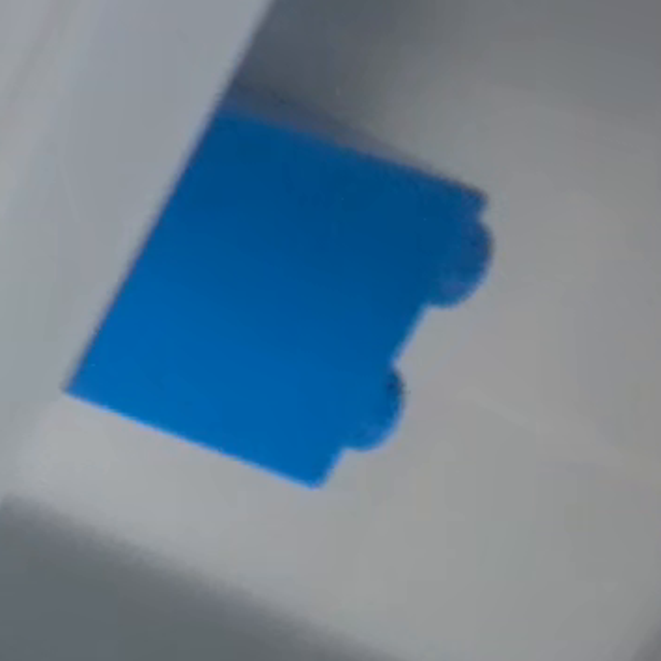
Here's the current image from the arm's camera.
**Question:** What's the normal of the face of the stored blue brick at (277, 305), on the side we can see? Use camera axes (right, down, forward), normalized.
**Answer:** (0.38, 0.36, -0.85)

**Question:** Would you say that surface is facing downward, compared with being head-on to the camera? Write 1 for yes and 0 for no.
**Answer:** 1

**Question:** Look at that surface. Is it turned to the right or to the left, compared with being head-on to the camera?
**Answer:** To the right.

